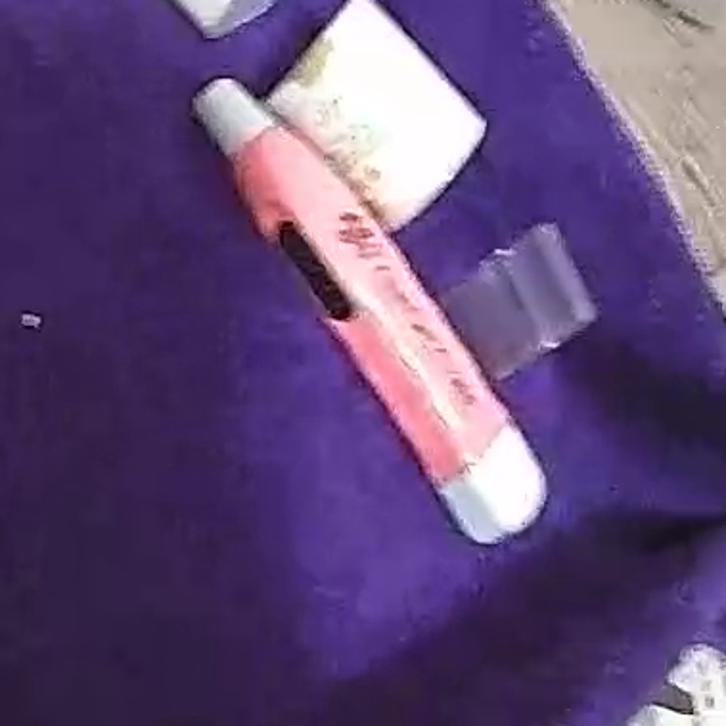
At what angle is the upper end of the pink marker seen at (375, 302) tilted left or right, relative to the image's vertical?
35° left
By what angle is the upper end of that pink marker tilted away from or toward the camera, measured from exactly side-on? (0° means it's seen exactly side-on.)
4° toward
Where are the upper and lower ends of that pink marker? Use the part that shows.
(209, 85) and (520, 532)
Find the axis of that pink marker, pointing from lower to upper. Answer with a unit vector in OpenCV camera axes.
(-0.60, -0.80, -0.09)
